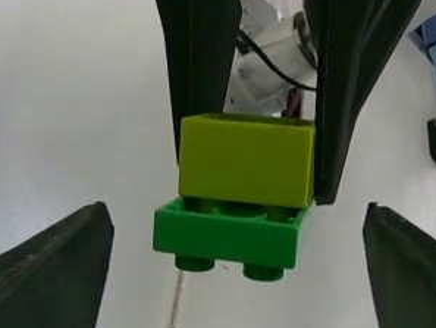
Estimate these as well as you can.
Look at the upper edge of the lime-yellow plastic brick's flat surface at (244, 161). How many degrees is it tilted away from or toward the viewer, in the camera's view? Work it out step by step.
Normal (right, down, forward): [-0.20, 0.02, -0.98]
Result: 1 degree toward

